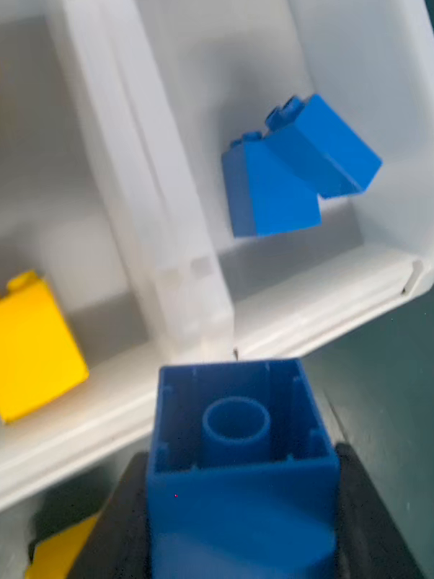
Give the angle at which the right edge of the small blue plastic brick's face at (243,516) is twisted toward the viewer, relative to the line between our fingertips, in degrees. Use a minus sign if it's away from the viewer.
-4
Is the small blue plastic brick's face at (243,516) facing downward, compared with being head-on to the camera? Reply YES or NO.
YES
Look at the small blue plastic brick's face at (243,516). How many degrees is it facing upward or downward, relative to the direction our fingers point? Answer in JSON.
{"direction": "up", "degrees": 21}
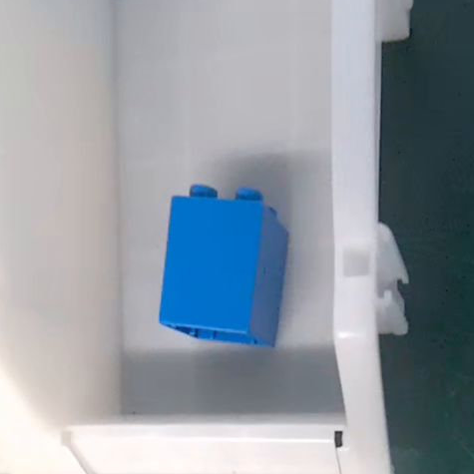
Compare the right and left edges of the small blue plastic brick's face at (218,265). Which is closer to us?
right
